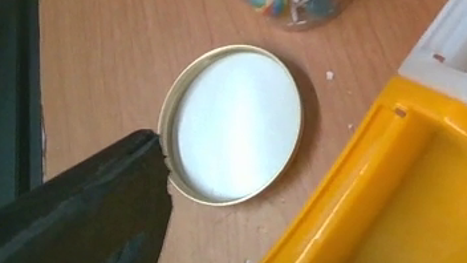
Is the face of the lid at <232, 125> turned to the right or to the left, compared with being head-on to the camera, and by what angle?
29° to the left
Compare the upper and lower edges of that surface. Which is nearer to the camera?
the lower edge
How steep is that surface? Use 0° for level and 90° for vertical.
1°
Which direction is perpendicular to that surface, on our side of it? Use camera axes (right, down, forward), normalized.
(-0.48, -0.15, -0.86)
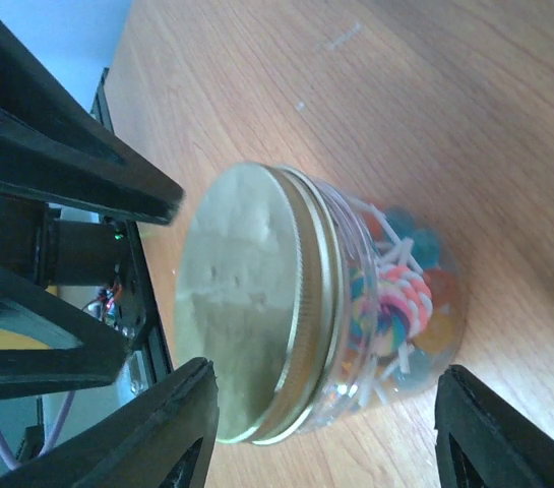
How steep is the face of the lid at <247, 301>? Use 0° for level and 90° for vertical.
4°
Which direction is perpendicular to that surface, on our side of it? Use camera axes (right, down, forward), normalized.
(-0.80, -0.14, -0.59)
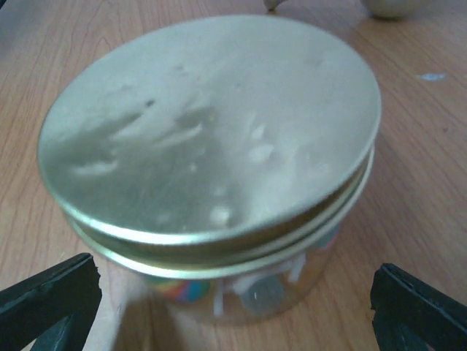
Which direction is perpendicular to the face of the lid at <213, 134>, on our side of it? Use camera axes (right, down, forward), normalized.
(-0.11, -0.61, -0.79)
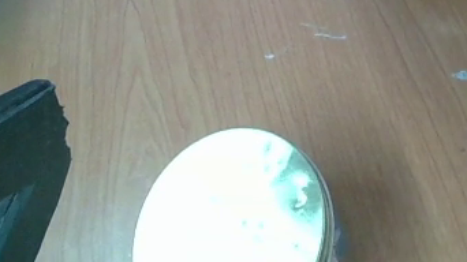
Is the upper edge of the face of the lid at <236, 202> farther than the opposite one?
yes
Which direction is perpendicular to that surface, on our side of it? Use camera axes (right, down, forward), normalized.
(-0.33, -0.38, -0.86)
